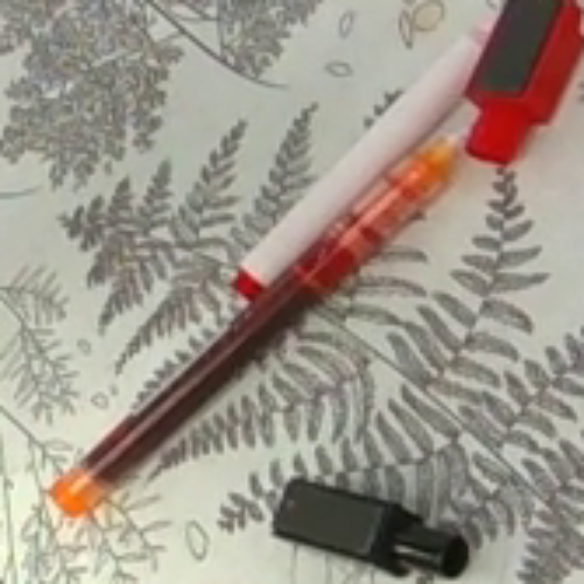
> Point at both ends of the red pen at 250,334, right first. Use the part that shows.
456,144 and 60,508
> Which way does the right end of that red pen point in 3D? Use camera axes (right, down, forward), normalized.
(0.70, -0.71, -0.09)
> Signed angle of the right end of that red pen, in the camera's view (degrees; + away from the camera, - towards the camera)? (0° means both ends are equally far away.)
-7
